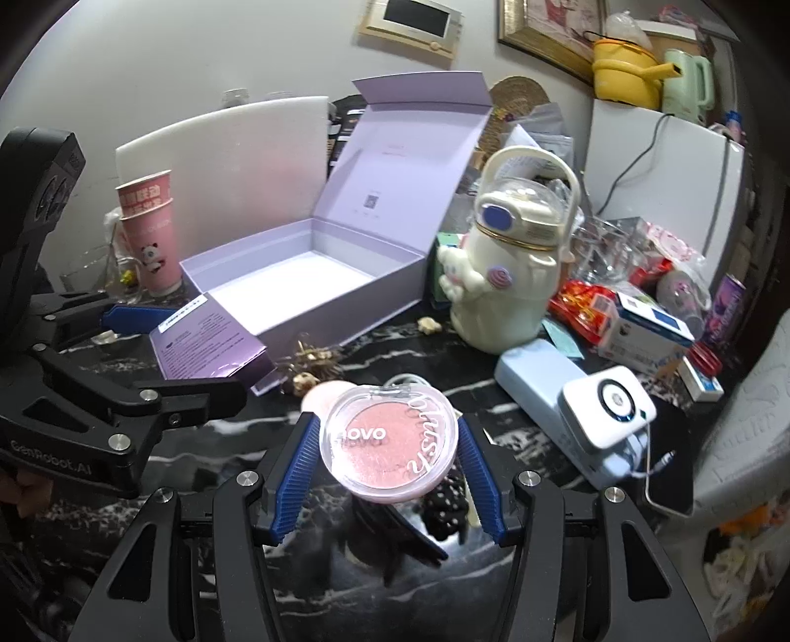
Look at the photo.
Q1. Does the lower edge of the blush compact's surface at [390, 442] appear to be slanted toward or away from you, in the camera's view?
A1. Toward me

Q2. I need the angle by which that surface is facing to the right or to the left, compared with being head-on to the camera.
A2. 9 degrees to the left

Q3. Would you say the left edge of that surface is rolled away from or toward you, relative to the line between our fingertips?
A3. Away from me

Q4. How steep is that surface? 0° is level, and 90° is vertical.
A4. 14 degrees

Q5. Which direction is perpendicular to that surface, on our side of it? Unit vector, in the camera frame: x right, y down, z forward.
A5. [-0.13, -0.71, -0.70]

